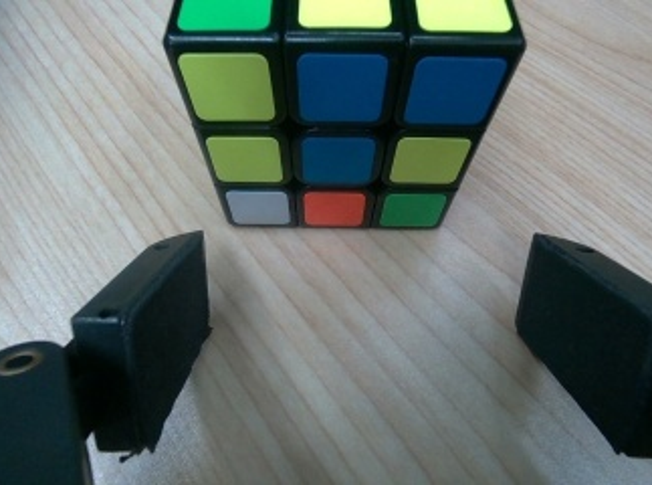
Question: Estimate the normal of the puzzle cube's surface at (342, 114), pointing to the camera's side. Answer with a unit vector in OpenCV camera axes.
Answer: [0.00, 0.88, -0.48]

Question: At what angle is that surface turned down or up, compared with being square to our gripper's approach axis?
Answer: down by 44 deg

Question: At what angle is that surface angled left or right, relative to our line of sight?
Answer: right by 2 deg

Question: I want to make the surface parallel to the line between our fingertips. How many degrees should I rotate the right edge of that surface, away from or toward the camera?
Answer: 0 deg

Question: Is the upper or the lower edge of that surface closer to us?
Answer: upper

